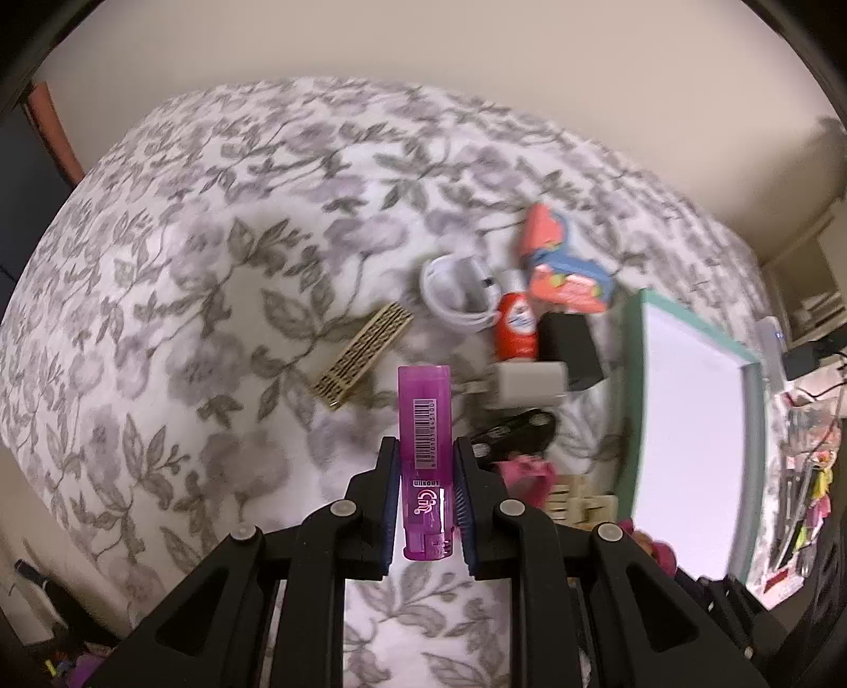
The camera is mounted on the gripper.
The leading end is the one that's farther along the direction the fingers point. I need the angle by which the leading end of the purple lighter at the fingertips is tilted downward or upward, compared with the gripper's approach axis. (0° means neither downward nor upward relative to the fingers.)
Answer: 73° up
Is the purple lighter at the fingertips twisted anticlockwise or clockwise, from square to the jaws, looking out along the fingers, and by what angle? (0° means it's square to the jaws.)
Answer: 2° anticlockwise
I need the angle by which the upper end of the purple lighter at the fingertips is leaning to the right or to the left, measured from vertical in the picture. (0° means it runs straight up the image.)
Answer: 2° left
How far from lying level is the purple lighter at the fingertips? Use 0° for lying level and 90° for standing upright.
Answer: 17°
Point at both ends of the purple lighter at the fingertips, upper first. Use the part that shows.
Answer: 422,365 and 429,561
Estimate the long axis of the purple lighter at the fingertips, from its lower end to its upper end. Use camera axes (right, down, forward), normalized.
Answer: x=-0.03, y=-1.00, z=0.09
